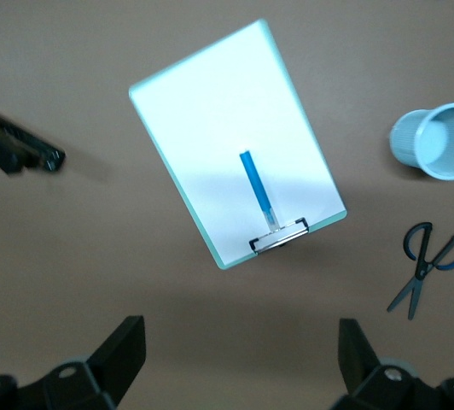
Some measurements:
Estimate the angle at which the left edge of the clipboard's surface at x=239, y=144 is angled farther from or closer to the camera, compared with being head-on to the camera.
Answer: farther from the camera by 8 degrees
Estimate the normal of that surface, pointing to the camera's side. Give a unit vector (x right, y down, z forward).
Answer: x=-0.17, y=0.20, z=-0.96
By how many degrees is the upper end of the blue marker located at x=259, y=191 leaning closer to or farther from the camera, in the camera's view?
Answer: closer to the camera by 12 degrees
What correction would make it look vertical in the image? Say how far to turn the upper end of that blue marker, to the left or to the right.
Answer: turn it to the right by 23 degrees
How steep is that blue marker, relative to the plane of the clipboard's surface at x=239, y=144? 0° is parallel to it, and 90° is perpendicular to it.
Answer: 4 degrees
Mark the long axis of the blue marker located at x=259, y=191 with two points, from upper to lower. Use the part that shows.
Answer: x=243, y=152 and x=276, y=230
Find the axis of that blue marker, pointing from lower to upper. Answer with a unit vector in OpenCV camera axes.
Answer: x=-0.40, y=-0.89, z=-0.20
